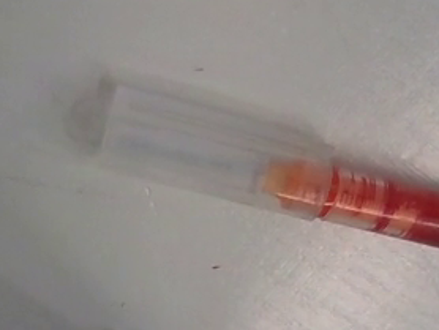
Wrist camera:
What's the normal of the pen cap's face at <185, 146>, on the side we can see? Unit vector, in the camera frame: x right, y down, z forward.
[0.09, 0.25, -0.96]
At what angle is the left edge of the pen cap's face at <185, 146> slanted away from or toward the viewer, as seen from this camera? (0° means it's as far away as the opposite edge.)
toward by 3°
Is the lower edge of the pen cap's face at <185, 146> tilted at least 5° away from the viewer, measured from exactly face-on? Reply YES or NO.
YES
